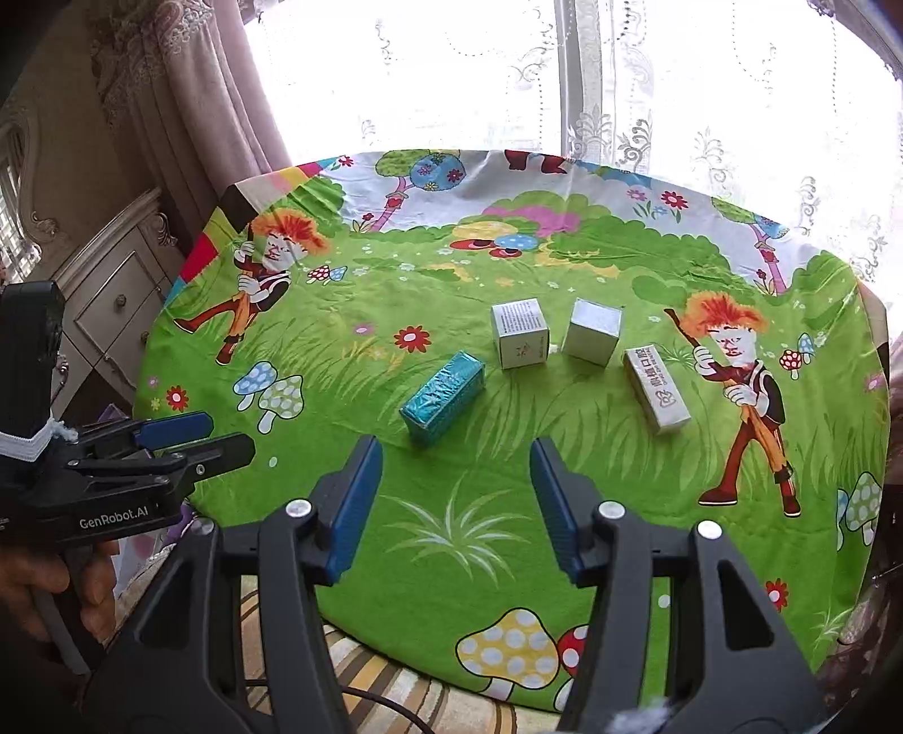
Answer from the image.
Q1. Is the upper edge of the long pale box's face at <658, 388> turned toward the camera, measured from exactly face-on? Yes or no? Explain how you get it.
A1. Normal (right, down, forward): (-0.16, -0.61, -0.77)
Result: no

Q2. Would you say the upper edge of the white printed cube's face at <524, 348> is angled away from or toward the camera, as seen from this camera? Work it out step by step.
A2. Normal (right, down, forward): (0.06, 0.74, -0.67)
Result: toward

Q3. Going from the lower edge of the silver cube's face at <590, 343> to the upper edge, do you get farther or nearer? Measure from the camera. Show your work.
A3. Normal (right, down, forward): (-0.44, 0.74, -0.51)
Result: nearer

